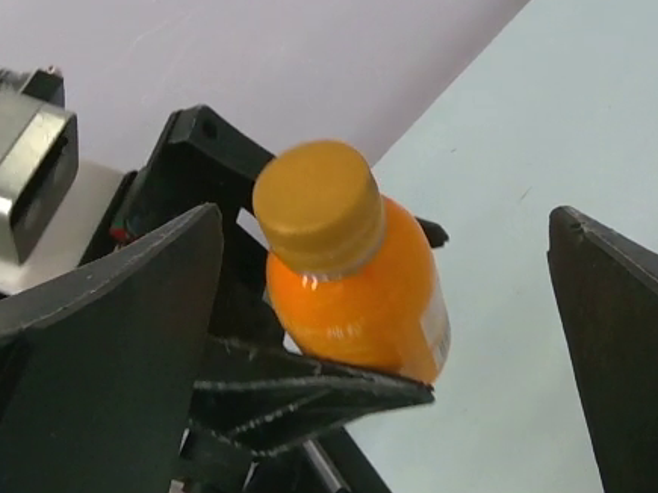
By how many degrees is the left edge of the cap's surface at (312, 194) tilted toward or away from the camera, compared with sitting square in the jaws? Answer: 10 degrees away from the camera
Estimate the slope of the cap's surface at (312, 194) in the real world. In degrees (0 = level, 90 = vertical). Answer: 21 degrees
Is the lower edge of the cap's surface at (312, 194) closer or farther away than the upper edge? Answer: closer
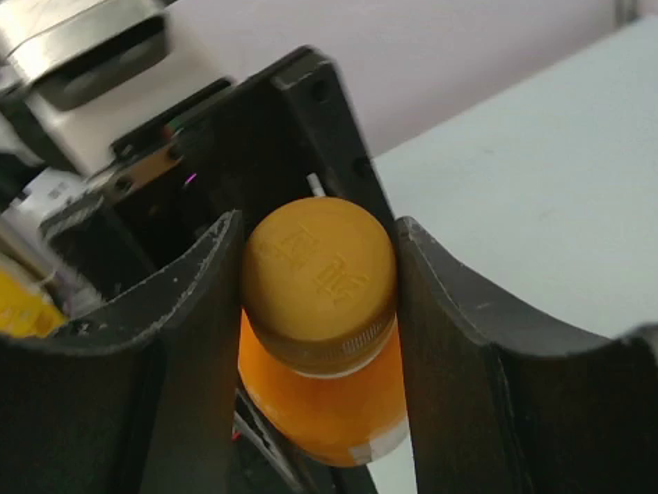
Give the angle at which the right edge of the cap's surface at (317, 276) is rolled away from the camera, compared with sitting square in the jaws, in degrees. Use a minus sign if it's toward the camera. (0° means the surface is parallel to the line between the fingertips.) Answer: -5
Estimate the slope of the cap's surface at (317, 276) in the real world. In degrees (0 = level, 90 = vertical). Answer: 21 degrees
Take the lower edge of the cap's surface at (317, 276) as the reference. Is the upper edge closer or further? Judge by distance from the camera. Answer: further
